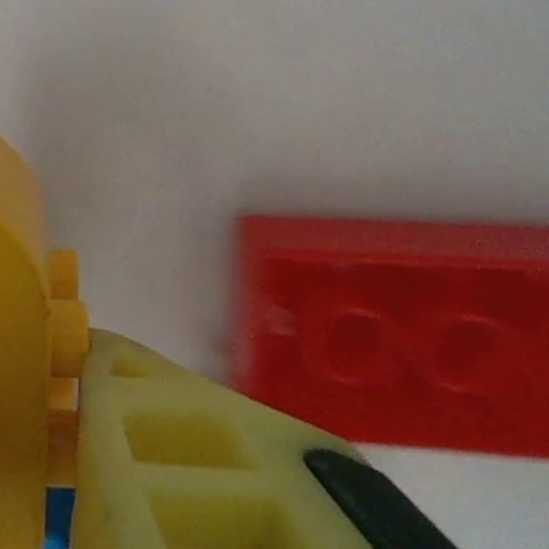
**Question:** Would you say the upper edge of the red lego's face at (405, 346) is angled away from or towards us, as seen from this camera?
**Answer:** towards us

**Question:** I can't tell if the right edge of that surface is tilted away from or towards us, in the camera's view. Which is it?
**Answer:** away from us

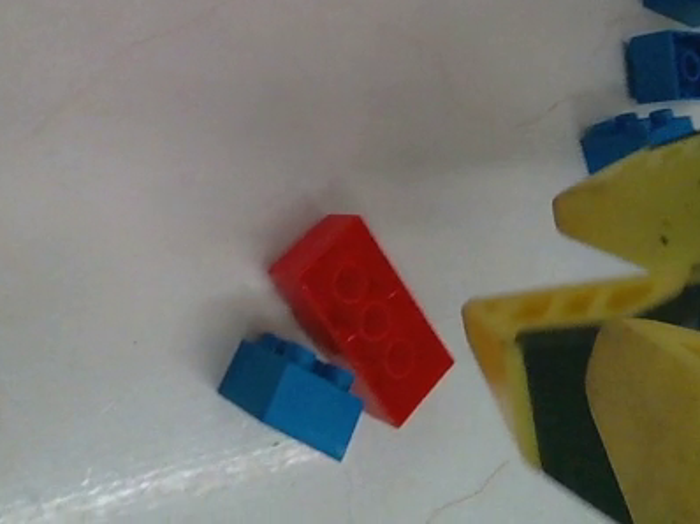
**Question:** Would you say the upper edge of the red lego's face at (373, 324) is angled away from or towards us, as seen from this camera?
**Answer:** towards us

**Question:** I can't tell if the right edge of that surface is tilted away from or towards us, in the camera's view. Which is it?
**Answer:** away from us

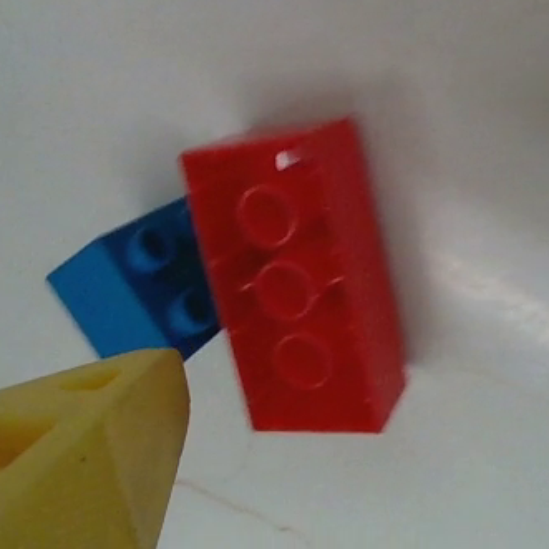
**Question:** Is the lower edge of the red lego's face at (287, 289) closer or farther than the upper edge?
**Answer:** farther

